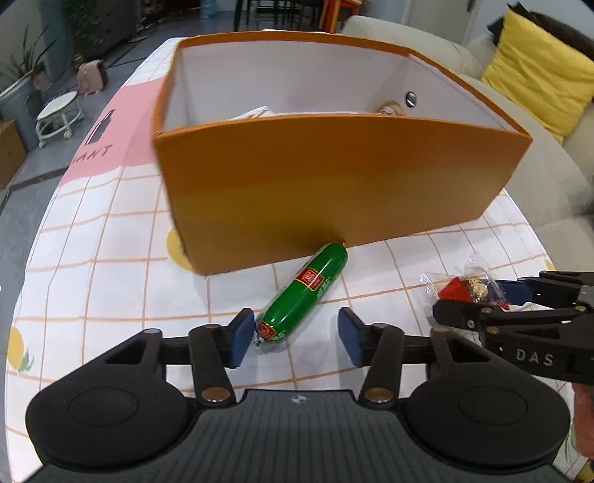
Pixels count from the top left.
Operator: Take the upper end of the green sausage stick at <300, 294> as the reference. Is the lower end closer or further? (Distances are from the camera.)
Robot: closer
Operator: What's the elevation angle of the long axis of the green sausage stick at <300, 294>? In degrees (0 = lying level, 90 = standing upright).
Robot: 5 deg
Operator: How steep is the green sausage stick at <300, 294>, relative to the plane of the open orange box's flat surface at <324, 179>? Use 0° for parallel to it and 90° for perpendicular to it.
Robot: 37 deg
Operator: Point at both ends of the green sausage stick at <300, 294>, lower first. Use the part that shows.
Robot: <257, 344> and <343, 244>
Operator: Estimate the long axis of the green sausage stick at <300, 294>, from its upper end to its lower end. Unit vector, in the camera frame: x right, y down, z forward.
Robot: (-0.58, 0.56, -0.59)
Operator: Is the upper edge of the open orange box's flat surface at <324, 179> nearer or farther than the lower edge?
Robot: nearer
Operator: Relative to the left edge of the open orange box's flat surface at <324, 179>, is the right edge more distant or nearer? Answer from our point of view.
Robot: more distant
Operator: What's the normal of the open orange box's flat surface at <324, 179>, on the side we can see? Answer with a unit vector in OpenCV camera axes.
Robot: (0.29, 0.78, -0.55)
